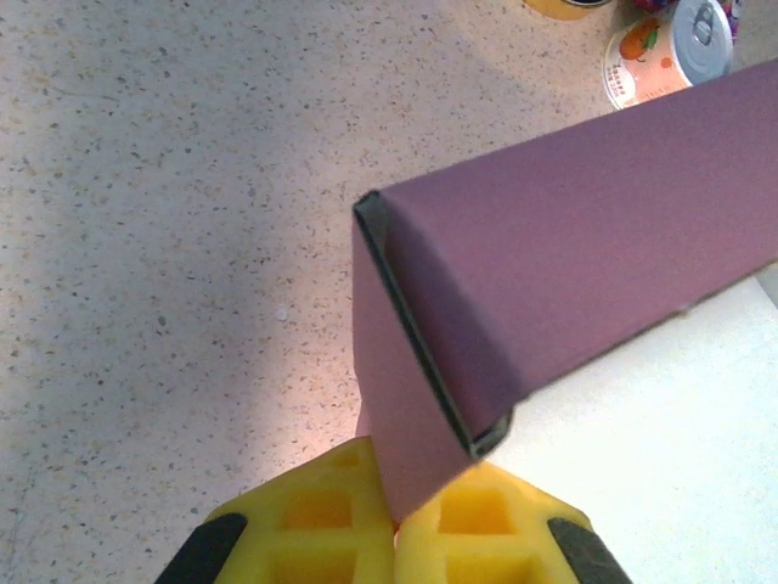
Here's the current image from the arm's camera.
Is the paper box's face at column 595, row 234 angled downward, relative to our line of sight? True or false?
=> False.
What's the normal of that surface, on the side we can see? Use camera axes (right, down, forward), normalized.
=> [0.05, -0.59, -0.81]
